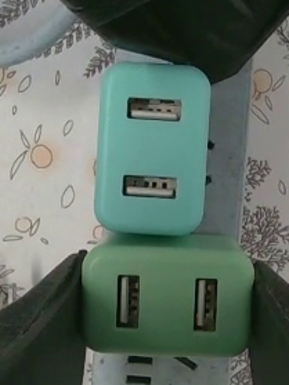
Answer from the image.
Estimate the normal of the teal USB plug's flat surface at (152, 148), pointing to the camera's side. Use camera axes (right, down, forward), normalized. x=-0.02, y=0.02, z=-1.00
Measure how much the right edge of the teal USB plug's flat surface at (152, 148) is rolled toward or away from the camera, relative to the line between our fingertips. Away from the camera by 2°
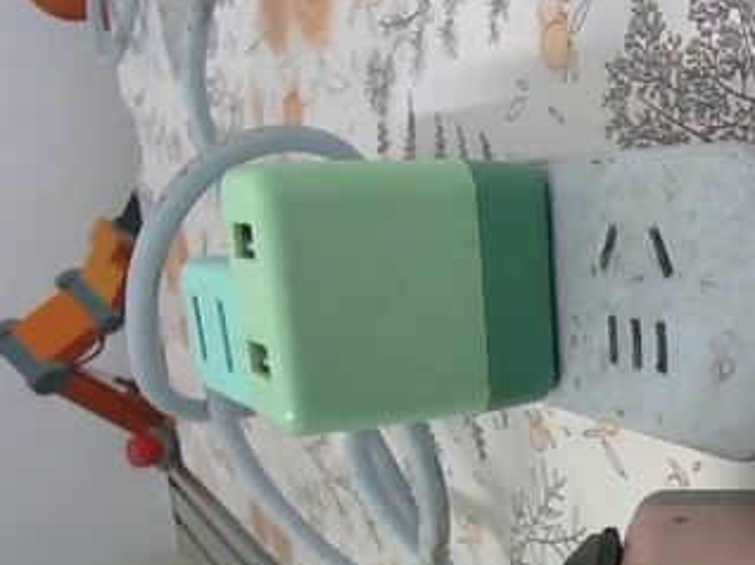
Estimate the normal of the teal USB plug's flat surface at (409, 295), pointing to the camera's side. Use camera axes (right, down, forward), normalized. x=0.32, y=0.06, z=-0.95
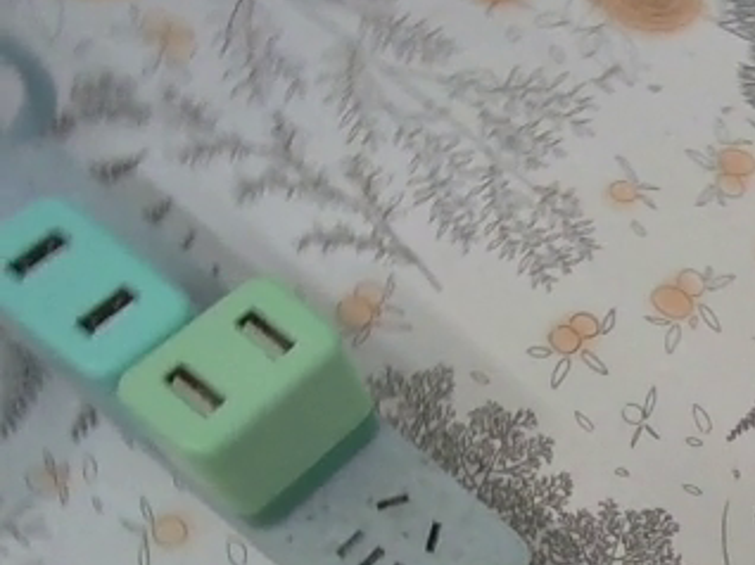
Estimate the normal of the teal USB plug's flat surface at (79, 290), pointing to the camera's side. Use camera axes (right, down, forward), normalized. x=-0.14, y=-0.49, z=-0.86
